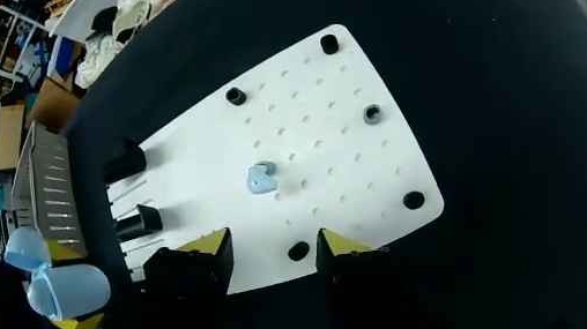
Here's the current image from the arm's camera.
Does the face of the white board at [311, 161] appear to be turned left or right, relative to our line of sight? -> left
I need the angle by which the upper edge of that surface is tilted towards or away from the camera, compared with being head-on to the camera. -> away by 5 deg
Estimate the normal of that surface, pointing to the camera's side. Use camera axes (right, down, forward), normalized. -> x=-0.27, y=-0.07, z=-0.96
